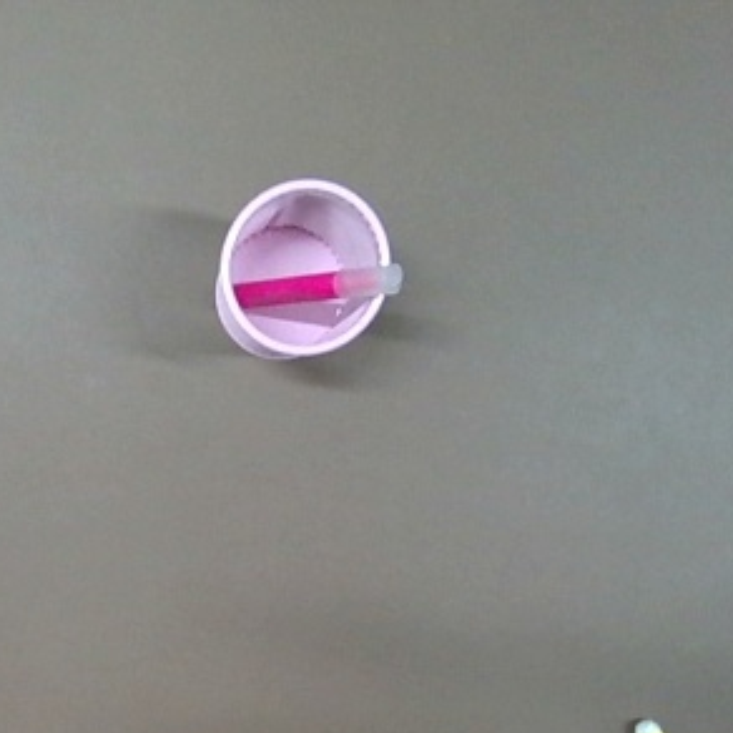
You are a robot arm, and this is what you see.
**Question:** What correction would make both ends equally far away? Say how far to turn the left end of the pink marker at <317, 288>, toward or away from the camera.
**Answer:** Turn it toward the camera by 40 deg

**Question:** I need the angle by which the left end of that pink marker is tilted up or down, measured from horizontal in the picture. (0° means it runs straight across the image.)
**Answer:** Down by 7 deg

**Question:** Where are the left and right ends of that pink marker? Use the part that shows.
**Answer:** <235, 297> and <403, 278>

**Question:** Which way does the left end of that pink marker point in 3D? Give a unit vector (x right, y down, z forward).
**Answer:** [-0.80, 0.01, 0.61]

